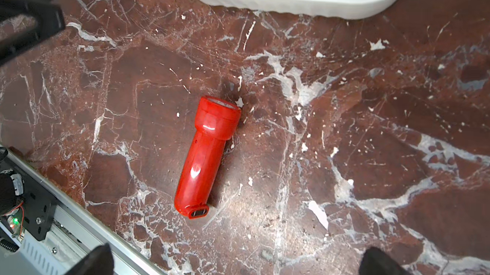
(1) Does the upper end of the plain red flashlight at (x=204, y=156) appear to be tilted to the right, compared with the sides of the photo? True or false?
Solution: True.
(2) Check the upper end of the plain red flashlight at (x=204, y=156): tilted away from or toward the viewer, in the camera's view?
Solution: Toward the viewer.
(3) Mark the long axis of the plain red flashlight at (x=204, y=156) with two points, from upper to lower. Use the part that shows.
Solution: (x=221, y=99) and (x=186, y=217)
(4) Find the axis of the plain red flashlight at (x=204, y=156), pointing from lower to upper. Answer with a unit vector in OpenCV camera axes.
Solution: x=0.33, y=-0.91, z=-0.26
